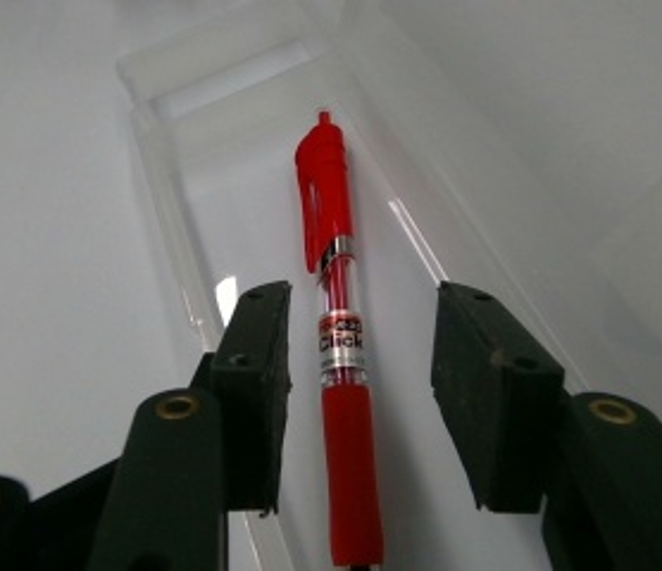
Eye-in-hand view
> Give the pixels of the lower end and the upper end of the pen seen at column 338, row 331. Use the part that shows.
column 363, row 567 and column 315, row 113
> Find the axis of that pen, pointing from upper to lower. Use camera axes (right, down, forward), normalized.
[0.09, 0.87, -0.48]
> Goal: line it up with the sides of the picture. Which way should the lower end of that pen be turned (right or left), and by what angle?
Turn it left by 6°.
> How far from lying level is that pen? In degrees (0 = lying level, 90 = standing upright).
0°.
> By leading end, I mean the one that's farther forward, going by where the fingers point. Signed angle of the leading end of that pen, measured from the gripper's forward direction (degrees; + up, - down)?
43
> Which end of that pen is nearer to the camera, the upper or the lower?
The lower end.
